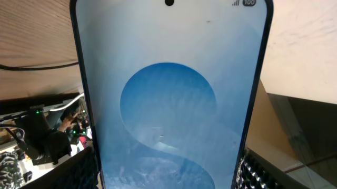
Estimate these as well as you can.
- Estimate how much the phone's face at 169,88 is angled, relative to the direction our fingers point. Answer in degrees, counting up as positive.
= 7
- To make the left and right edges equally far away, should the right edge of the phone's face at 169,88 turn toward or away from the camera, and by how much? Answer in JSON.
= {"turn": "away", "degrees": 2}
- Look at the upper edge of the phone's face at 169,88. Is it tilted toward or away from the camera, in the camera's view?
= toward
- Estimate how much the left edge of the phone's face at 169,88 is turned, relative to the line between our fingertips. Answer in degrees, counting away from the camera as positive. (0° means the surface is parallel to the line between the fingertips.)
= 2
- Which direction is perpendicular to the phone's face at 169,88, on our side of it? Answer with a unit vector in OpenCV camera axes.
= x=-0.04, y=0.32, z=-0.95
